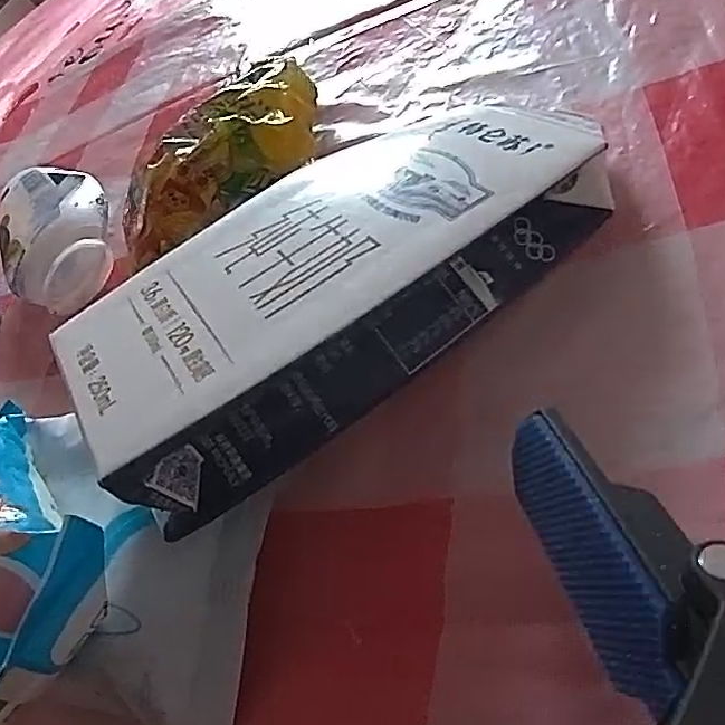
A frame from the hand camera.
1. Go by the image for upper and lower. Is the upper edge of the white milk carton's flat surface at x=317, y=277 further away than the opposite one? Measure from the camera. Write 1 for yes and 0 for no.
1
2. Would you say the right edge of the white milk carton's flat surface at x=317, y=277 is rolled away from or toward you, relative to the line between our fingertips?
Toward
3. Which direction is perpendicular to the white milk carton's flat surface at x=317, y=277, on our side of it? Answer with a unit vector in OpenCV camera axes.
[-0.24, -0.63, -0.74]
